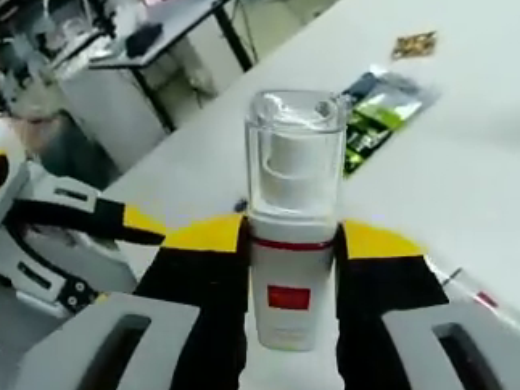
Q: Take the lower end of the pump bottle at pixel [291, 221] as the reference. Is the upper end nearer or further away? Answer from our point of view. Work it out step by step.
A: Ends: upper [298, 89]; lower [284, 350]
Axis, lower to upper (right, down, forward): x=0.00, y=-0.81, z=-0.59
Result: nearer
